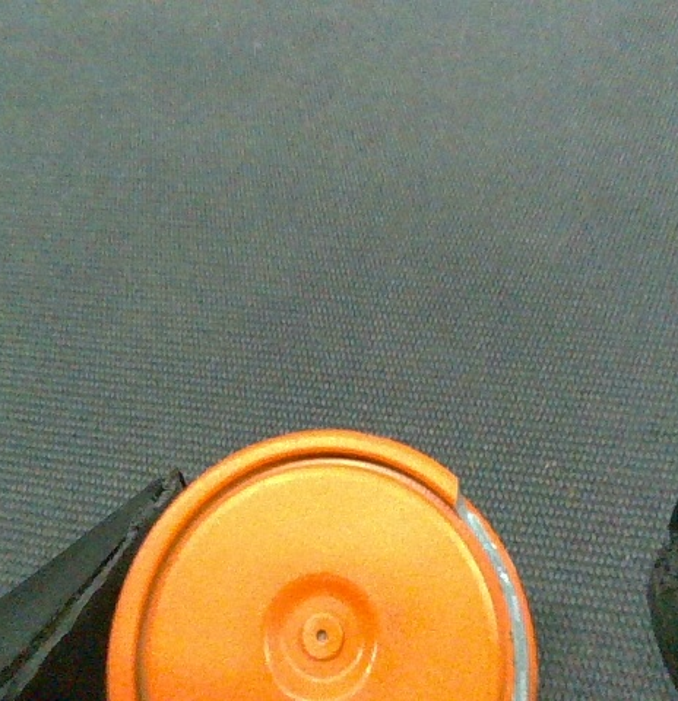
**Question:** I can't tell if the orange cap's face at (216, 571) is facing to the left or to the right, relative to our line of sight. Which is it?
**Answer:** left

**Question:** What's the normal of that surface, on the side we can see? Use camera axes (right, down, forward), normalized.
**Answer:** (-0.11, -0.35, -0.93)

